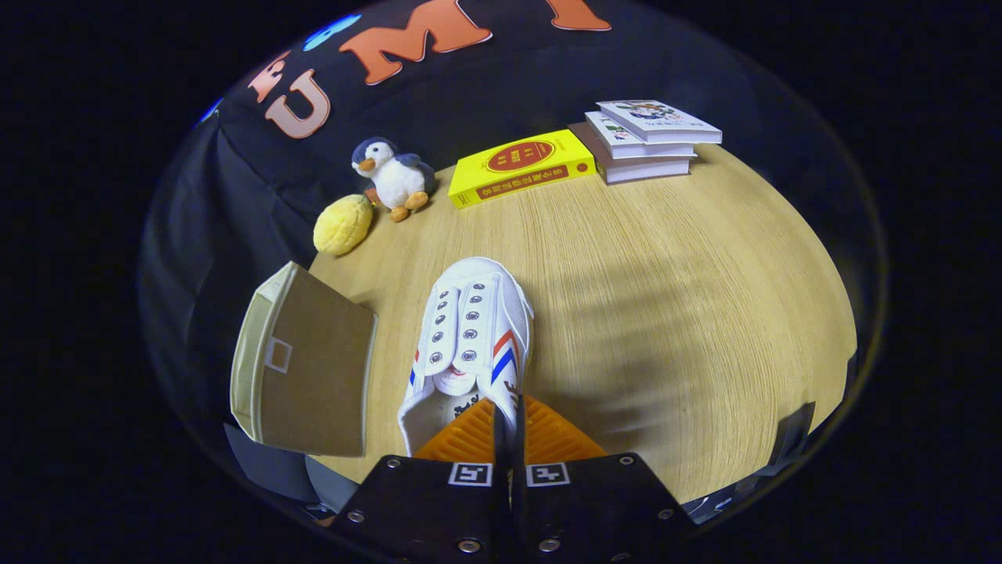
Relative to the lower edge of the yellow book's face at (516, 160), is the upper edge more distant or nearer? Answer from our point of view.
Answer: More distant.
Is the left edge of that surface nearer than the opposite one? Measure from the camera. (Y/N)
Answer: N
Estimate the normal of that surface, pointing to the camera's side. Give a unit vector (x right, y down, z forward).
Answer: x=-0.37, y=-0.50, z=-0.78
